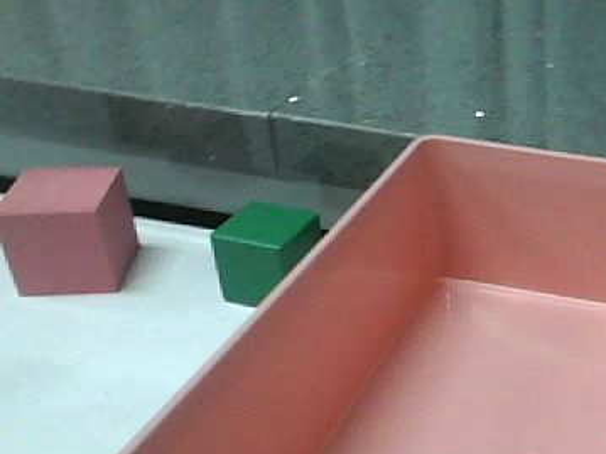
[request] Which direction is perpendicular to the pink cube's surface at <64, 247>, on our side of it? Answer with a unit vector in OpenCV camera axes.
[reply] x=-0.09, y=0.49, z=-0.87
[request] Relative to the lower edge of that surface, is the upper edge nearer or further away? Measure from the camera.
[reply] nearer
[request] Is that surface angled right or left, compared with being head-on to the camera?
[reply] left
